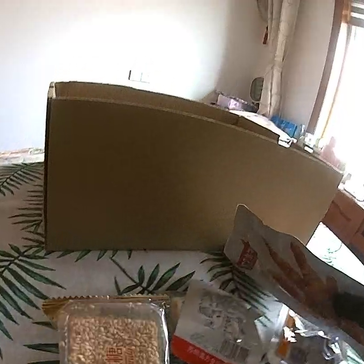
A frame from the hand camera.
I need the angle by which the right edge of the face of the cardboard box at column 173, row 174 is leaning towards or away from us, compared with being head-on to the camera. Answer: 23 deg away.
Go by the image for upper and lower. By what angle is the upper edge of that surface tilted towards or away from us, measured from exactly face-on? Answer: 27 deg towards.
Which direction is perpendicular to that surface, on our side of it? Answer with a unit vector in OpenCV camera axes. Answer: (0.37, 0.46, -0.81)
